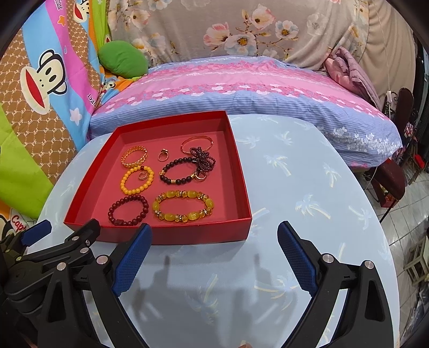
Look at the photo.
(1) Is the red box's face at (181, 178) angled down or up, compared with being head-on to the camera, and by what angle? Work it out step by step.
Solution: Normal (right, down, forward): x=-0.07, y=-0.70, z=-0.71
Result: 44 degrees up
